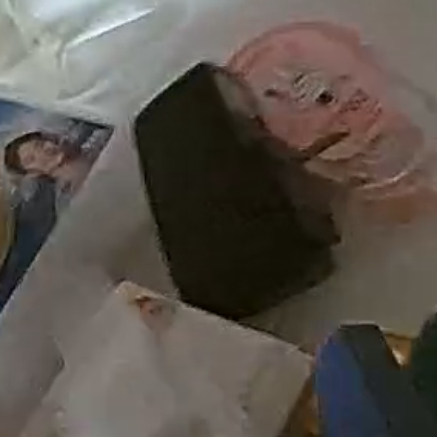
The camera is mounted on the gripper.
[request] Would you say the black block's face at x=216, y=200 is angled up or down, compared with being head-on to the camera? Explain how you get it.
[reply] Normal (right, down, forward): [-0.24, -0.32, -0.92]
Result: Up.
